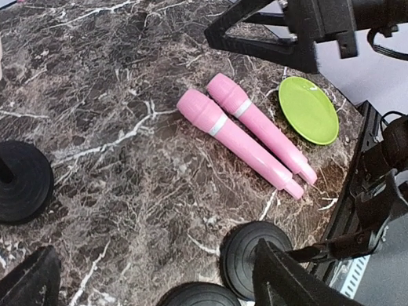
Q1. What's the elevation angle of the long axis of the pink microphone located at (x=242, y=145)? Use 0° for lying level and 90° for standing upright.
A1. 6°

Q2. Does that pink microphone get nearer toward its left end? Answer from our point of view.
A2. Yes

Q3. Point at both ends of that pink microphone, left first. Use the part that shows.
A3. (x=182, y=96) and (x=301, y=196)

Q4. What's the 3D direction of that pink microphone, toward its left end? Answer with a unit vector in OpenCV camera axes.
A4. [-0.77, -0.62, -0.14]

